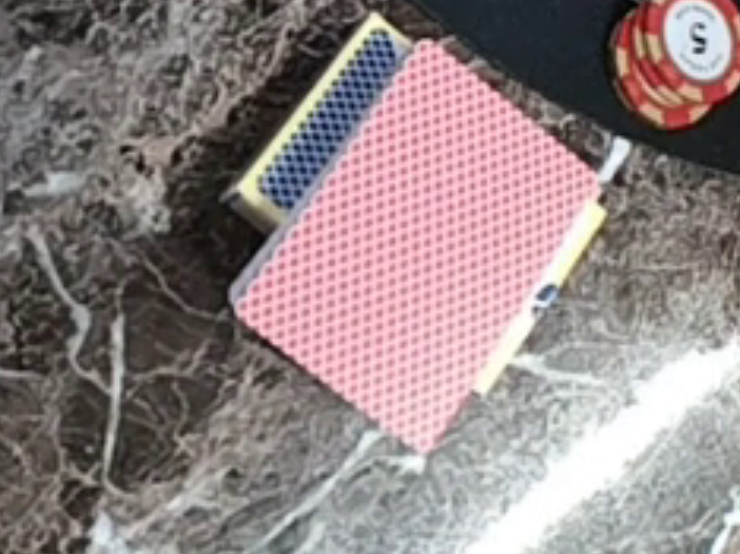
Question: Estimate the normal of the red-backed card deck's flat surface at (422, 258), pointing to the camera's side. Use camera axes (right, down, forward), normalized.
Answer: [0.31, -0.03, -0.95]

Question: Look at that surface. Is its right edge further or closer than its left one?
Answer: Further

